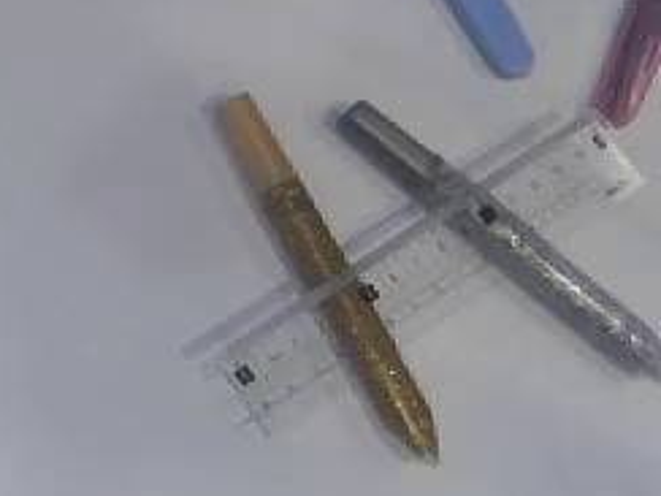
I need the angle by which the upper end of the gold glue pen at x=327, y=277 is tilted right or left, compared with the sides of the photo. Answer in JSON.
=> {"direction": "left", "degrees": 29}
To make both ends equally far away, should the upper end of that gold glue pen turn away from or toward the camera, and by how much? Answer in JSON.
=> {"turn": "none", "degrees": 0}
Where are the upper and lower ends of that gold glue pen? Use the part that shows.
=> x=229, y=101 and x=431, y=463
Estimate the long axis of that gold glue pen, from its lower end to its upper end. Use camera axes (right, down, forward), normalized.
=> [-0.46, -0.89, 0.02]
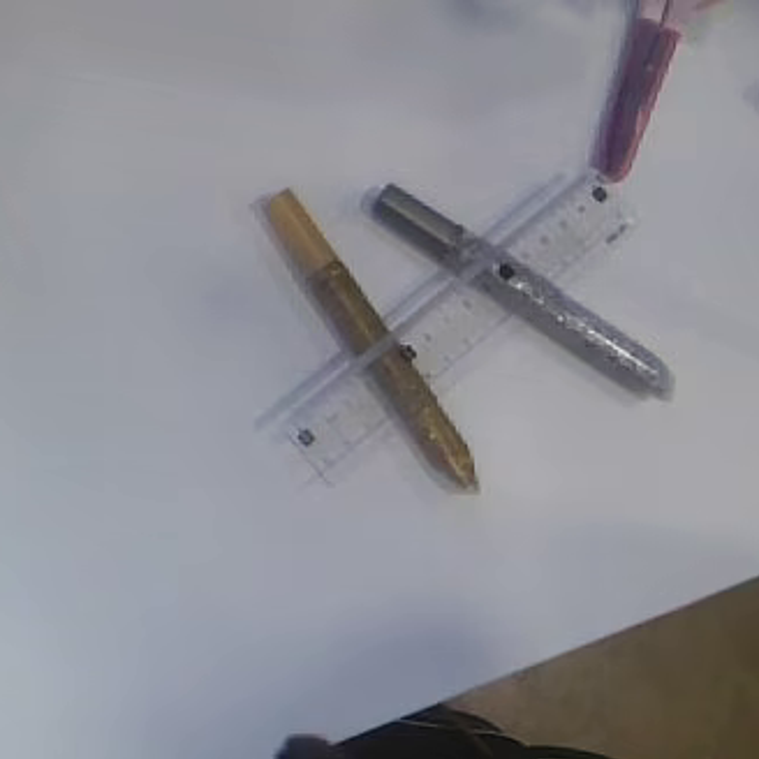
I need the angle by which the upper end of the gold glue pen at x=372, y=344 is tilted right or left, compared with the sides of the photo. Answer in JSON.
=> {"direction": "left", "degrees": 35}
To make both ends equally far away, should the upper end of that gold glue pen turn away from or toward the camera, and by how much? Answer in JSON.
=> {"turn": "toward", "degrees": 3}
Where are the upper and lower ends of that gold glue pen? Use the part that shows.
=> x=272, y=199 and x=474, y=491
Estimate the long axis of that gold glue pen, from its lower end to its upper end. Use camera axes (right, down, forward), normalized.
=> [-0.56, -0.83, 0.03]
